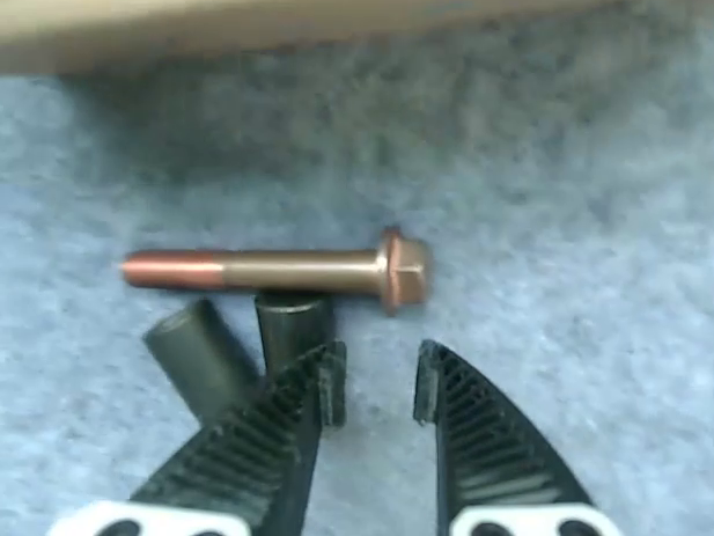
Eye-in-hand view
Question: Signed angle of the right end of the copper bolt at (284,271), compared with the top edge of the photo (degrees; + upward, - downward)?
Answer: 0

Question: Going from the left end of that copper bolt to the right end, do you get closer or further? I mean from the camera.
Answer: closer

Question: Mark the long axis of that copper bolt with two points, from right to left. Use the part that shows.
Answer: (428,272) and (121,270)

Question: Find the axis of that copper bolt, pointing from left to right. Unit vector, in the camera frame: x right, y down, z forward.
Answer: [0.96, 0.00, -0.27]

